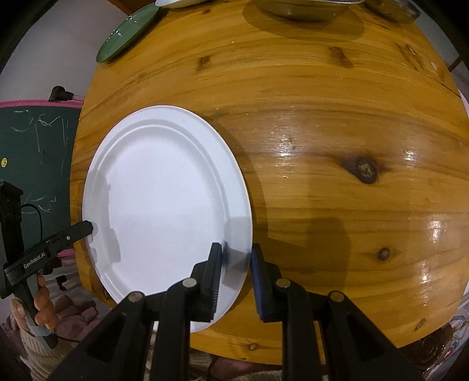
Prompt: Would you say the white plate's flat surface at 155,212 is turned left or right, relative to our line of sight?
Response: Left

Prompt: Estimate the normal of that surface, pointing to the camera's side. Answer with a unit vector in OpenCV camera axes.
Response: (-0.29, -0.02, -0.96)

